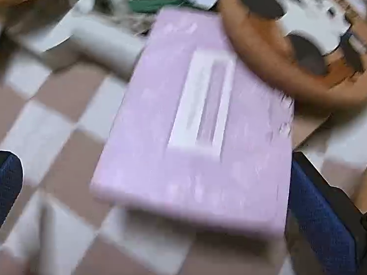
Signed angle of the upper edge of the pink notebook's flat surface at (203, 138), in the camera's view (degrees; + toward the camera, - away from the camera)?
-24
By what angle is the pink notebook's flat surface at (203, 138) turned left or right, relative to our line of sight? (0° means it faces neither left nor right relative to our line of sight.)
6 degrees right.
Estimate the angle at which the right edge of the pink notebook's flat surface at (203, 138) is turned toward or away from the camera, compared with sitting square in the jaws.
3 degrees toward the camera.
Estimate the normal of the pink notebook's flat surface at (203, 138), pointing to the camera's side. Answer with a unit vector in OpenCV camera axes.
(0.03, -0.40, -0.91)
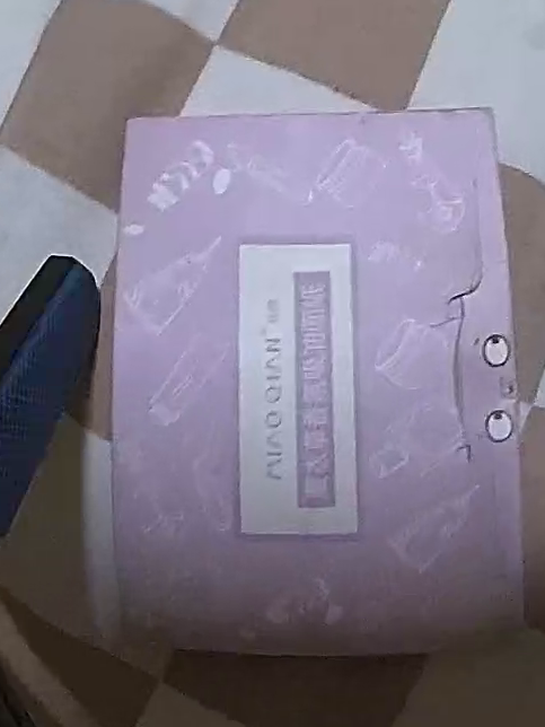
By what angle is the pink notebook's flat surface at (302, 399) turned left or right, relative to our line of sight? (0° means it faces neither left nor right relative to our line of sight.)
5 degrees left.
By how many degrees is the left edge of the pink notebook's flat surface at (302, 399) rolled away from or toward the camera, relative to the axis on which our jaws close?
2 degrees away from the camera.
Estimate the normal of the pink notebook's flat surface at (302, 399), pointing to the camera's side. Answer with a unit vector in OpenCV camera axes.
(-0.13, -0.02, -0.99)
